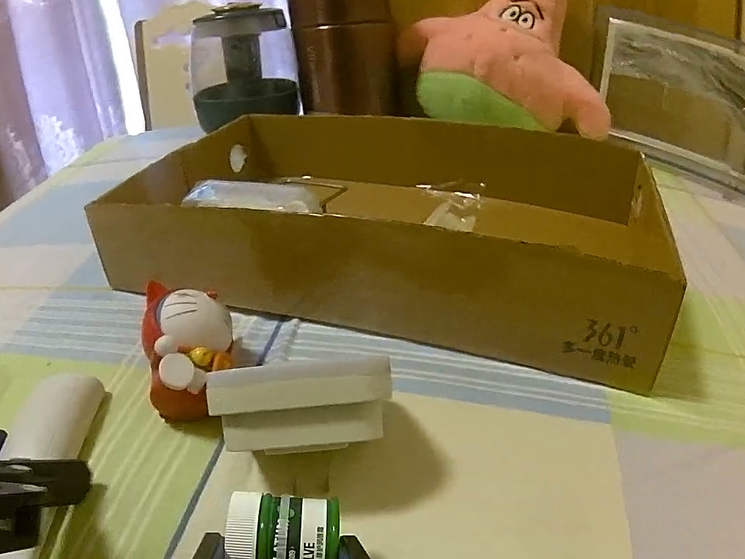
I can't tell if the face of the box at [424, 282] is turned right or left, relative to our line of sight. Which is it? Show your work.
Normal (right, down, forward): x=-0.33, y=0.47, z=-0.82
Result: Left

